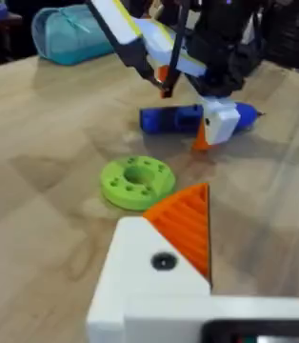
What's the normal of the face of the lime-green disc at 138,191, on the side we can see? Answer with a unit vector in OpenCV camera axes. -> x=0.05, y=-0.80, z=-0.60
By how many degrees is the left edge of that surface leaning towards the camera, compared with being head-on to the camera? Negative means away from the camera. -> 3
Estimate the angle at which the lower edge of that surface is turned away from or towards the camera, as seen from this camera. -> 50° towards the camera
